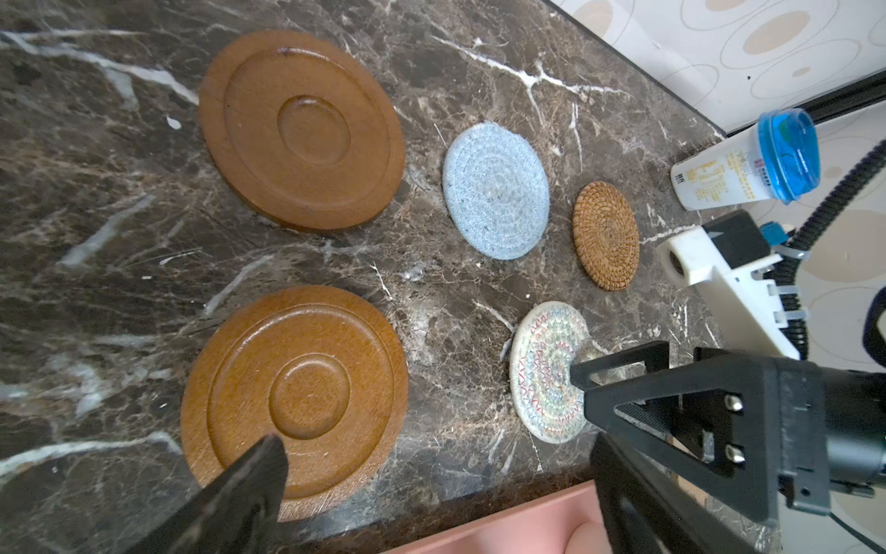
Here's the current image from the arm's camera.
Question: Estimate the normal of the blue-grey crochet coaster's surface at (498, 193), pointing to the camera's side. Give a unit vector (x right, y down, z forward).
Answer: x=0.50, y=-0.13, z=-0.86

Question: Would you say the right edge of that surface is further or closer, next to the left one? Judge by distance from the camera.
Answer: further

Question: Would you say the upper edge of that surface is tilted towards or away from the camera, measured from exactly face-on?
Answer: away

